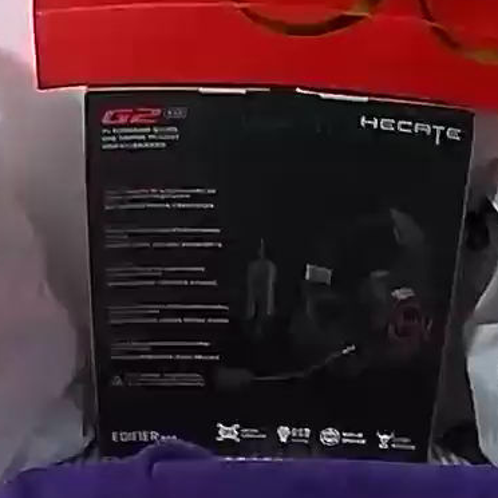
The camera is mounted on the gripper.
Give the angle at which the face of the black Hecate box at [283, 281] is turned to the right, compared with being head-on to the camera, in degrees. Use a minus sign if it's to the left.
4
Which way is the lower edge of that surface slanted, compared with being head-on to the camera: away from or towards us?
away from us
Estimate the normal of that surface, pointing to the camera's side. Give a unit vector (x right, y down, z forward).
x=0.03, y=0.22, z=-0.97
